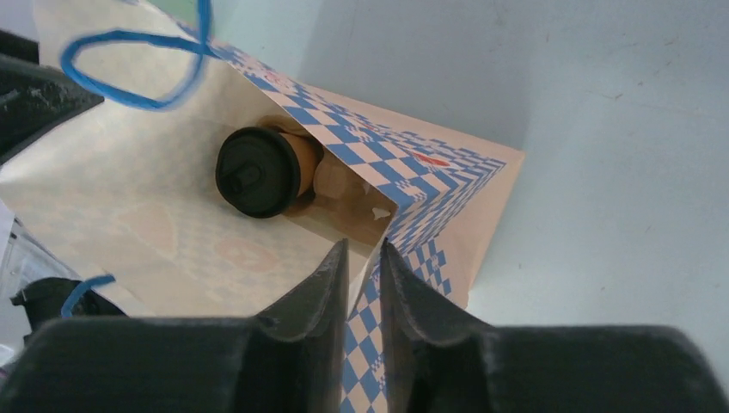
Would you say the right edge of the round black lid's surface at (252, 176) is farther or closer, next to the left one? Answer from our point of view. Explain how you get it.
Normal (right, down, forward): (-0.22, 0.23, -0.95)
Result: closer

